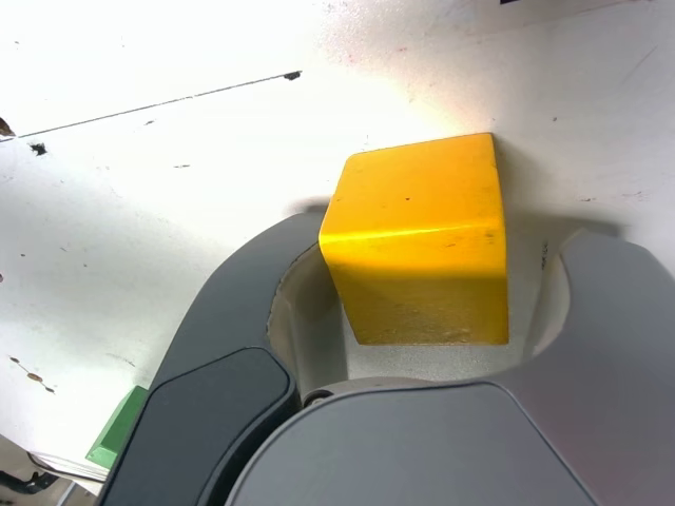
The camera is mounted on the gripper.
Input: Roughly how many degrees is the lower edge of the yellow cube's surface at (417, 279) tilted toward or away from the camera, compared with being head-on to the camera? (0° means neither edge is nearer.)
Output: away from the camera by 43°
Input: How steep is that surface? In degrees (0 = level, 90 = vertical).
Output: 2°
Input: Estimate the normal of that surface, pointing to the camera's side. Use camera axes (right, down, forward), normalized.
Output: (-0.22, 0.63, -0.74)
